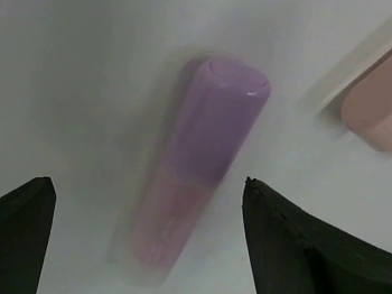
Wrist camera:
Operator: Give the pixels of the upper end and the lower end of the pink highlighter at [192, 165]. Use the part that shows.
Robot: [239, 61] and [144, 270]
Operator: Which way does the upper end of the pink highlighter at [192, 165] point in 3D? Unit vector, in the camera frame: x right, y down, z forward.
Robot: x=0.31, y=-0.70, z=-0.64
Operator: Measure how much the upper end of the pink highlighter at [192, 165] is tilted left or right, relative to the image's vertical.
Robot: Right by 24 degrees.
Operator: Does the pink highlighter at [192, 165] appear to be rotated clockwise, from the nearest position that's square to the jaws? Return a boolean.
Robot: True
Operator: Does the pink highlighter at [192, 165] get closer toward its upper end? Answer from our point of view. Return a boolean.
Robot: True
